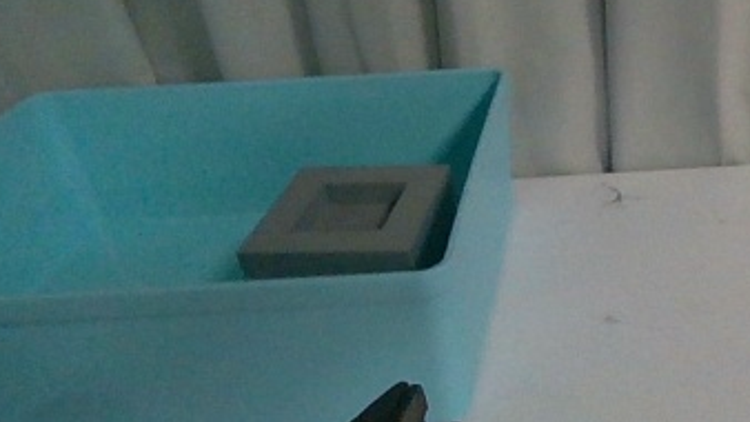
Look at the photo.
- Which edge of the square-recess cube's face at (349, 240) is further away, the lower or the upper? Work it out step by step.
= Normal (right, down, forward): x=-0.20, y=-0.83, z=-0.51
Result: upper
